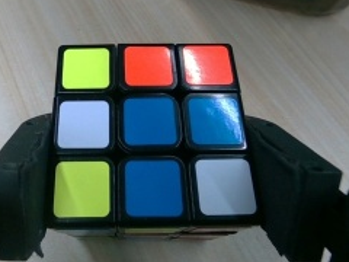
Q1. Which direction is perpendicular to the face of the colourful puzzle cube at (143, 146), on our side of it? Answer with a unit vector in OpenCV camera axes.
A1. x=0.15, y=-0.33, z=-0.93

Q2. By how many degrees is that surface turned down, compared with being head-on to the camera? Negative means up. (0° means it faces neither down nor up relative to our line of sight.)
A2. -16

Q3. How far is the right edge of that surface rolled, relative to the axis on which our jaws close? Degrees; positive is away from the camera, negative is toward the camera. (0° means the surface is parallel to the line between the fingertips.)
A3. -1

